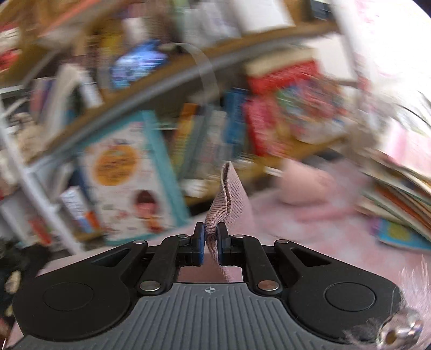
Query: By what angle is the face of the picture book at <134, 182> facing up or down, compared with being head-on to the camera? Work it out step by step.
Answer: Normal (right, down, forward): (-0.11, 0.12, -0.99)
Result: down by 10°
